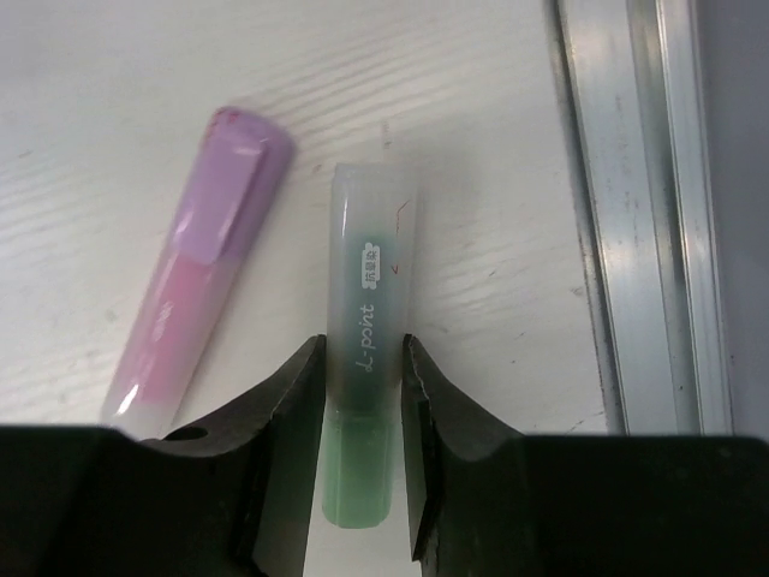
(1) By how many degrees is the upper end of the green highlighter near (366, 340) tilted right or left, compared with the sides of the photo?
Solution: 5 degrees right
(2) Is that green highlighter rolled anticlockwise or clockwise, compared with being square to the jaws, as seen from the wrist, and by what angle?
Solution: 6 degrees clockwise
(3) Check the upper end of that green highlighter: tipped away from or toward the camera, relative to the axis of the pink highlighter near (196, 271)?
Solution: away from the camera
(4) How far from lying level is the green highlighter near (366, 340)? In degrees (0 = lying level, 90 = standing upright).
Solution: 7 degrees
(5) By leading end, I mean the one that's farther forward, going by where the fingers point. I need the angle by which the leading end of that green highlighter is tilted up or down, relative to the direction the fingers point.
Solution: 49 degrees up
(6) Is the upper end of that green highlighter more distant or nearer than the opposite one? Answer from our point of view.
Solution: nearer
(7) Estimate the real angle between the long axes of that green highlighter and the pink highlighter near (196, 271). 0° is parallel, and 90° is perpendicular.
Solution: 26 degrees
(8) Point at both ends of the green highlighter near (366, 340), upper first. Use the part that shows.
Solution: (380, 164) and (351, 527)
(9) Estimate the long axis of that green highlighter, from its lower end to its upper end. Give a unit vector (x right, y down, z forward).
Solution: [0.08, -0.98, -0.16]
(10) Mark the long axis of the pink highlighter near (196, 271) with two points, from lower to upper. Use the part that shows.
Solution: (132, 436) and (257, 115)
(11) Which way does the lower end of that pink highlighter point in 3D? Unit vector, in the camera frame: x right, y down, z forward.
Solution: [-0.47, 0.82, 0.33]
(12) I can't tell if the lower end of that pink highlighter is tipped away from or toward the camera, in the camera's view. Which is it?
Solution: away from the camera
